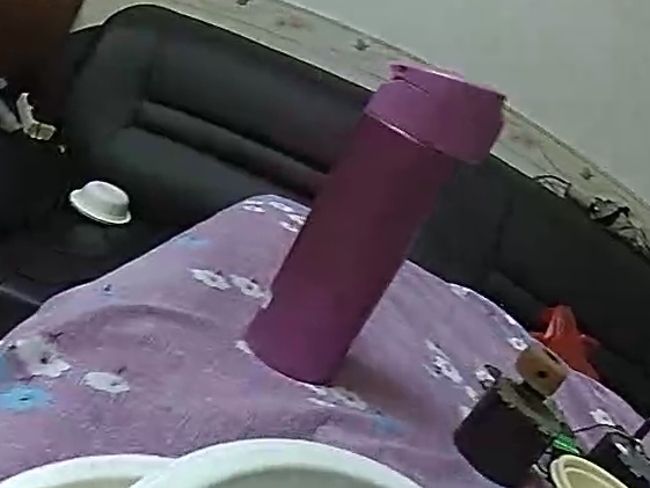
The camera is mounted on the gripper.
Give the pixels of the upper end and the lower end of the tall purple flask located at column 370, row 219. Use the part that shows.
column 461, row 71 and column 278, row 372
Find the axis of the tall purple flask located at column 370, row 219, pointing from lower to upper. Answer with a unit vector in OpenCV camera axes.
(0.46, -0.84, -0.29)
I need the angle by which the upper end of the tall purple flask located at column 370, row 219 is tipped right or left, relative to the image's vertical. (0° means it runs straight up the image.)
right by 31 degrees
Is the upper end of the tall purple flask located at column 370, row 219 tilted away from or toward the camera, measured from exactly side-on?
toward
